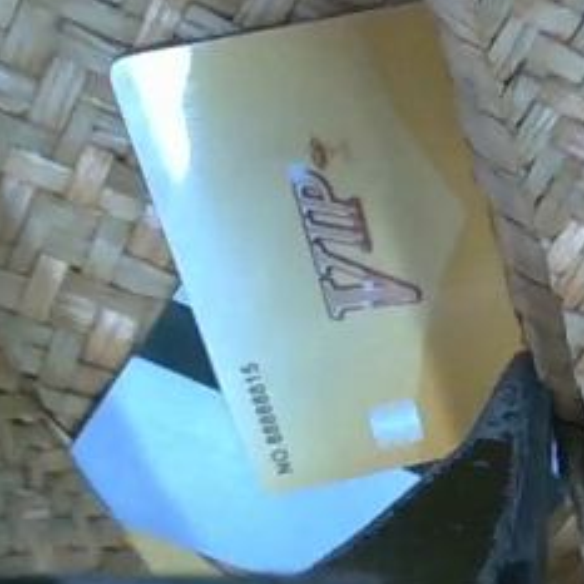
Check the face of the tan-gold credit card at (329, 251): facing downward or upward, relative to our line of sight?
Down.
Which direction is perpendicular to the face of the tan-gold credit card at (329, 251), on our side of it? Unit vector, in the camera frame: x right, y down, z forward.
[-0.04, 0.52, -0.85]
